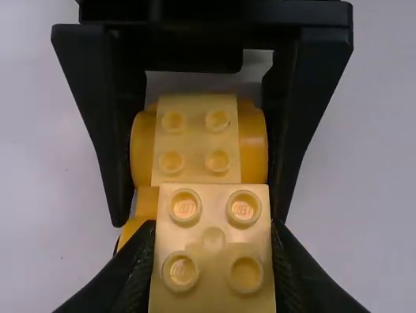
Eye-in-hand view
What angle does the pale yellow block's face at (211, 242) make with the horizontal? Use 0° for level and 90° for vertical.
2°
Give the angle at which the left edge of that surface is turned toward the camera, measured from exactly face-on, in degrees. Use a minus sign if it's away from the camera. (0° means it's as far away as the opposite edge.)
-2
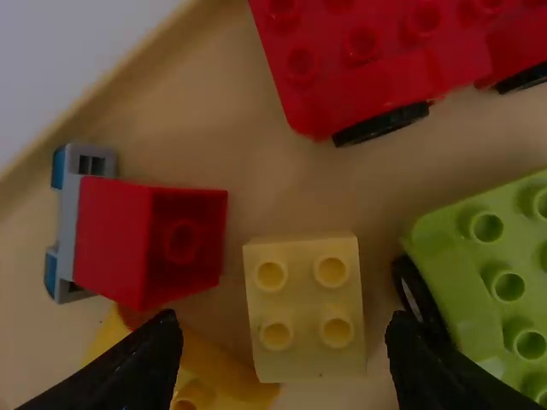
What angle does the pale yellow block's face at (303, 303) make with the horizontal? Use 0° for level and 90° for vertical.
2°
